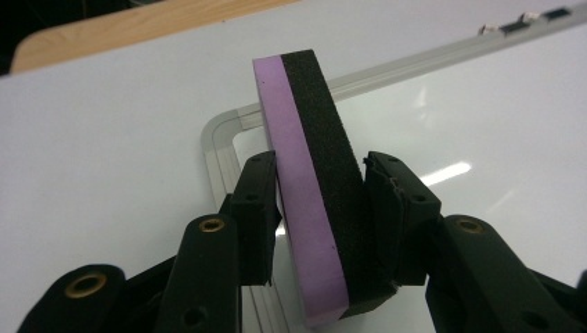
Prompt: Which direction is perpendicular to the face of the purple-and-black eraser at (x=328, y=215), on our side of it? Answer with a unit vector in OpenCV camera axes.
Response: [0.12, -0.46, -0.88]

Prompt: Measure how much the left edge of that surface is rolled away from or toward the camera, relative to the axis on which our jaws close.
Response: toward by 7°

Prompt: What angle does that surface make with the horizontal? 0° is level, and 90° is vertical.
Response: 14°

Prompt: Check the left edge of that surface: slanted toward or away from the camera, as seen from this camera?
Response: toward

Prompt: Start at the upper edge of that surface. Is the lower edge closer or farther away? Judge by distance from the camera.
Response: closer

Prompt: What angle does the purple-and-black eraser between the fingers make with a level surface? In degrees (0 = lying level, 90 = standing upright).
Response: 5°

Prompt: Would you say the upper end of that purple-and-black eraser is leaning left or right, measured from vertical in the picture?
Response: left

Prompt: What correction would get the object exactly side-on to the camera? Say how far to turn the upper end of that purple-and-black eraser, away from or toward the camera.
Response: turn it toward the camera by 29°

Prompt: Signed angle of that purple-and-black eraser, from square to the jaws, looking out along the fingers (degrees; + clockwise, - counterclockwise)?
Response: -15

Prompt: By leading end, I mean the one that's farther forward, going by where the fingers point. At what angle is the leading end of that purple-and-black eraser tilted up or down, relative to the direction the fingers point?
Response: up by 45°

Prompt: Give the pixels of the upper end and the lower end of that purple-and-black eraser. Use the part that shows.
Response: (x=284, y=51) and (x=351, y=319)

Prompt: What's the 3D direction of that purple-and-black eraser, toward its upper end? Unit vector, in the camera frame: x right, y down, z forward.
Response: [-0.19, -0.87, 0.46]

